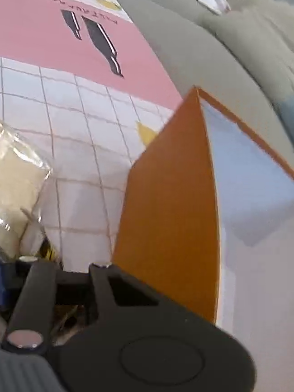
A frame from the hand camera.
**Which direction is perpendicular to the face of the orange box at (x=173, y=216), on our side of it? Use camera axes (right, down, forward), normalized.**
[-0.79, -0.46, -0.39]

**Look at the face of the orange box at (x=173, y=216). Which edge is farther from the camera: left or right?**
The left edge

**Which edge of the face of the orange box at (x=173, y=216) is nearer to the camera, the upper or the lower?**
The lower edge

